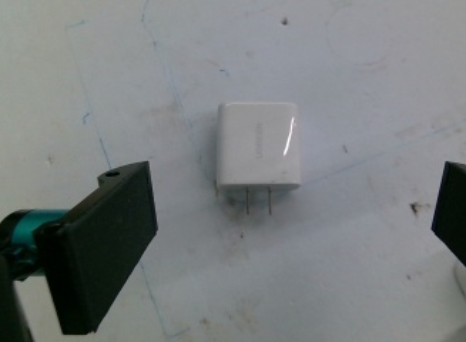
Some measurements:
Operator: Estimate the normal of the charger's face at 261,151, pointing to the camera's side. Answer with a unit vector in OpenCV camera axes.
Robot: (-0.08, -0.20, -0.98)
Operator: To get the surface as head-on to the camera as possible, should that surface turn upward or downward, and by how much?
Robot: Turn it 15 deg down
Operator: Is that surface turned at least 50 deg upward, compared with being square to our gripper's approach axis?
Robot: No
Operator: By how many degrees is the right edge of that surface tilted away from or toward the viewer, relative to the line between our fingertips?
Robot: 1 deg away
